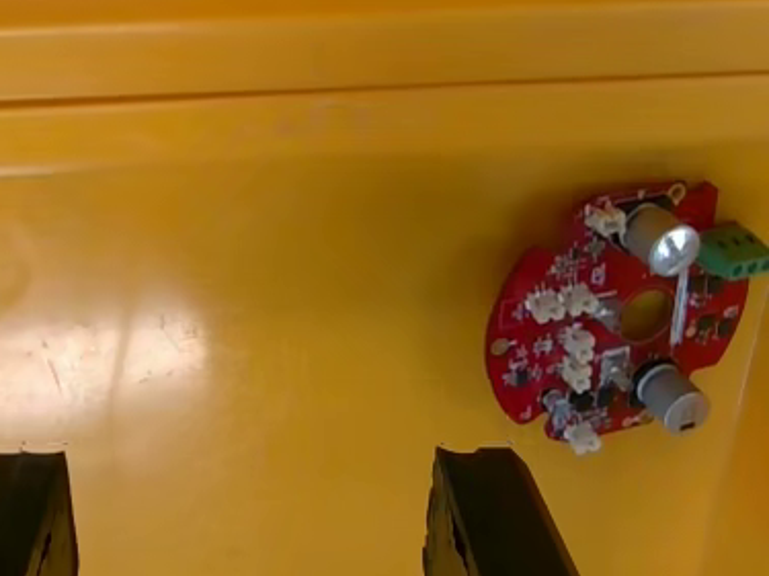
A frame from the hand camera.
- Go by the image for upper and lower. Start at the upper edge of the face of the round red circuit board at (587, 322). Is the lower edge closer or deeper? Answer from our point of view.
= Deeper.
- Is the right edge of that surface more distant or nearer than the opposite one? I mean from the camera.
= More distant.
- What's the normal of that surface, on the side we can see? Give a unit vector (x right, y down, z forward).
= [0.35, 0.53, -0.77]
